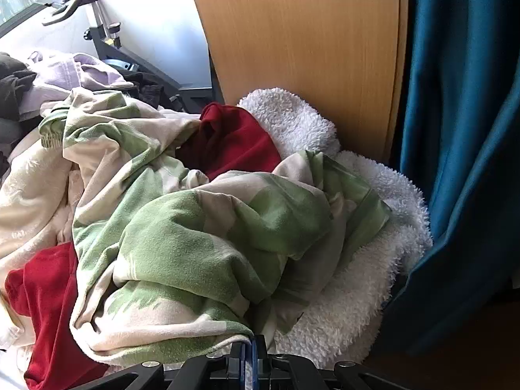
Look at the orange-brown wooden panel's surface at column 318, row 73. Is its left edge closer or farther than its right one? Farther
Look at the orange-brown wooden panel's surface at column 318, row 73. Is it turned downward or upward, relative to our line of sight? Down
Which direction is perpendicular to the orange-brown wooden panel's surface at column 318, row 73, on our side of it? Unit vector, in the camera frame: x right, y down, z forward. [-0.52, 0.65, -0.56]
